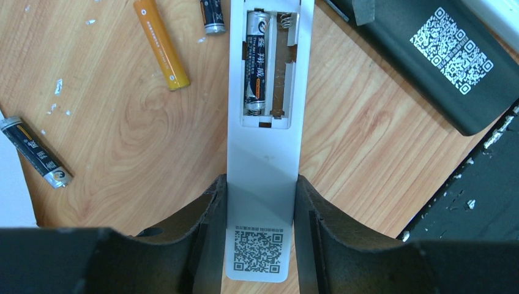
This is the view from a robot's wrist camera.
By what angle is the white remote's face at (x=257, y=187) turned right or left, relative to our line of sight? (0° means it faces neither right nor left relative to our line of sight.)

Left by 1°.

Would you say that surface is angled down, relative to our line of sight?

Yes.

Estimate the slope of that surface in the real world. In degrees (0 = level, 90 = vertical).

3°.

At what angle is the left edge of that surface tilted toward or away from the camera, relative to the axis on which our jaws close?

0°.

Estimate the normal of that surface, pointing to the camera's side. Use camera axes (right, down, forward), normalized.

[-0.02, 0.22, -0.98]

